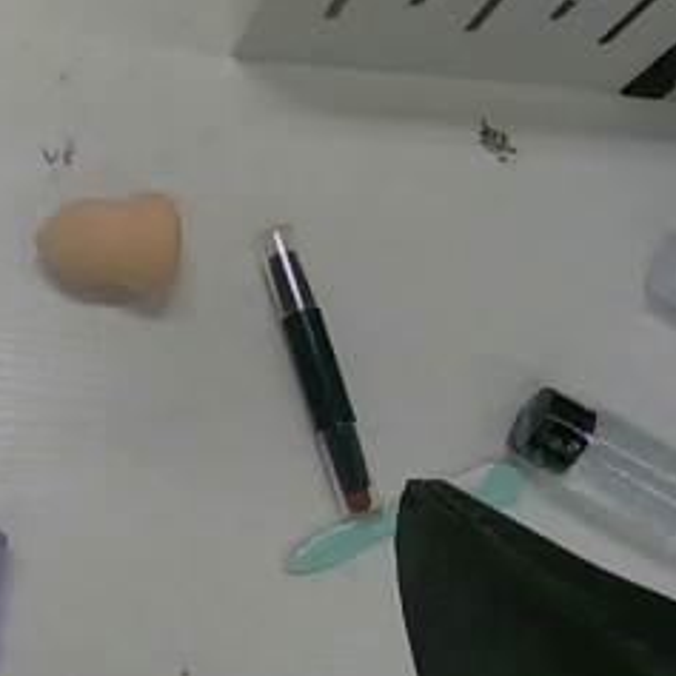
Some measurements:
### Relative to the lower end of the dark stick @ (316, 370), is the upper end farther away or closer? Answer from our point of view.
Farther away.

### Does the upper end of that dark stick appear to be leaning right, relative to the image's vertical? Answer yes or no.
No.

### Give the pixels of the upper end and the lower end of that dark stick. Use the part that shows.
(271, 229) and (361, 514)

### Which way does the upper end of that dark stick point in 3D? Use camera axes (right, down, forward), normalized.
[-0.30, -0.93, 0.20]

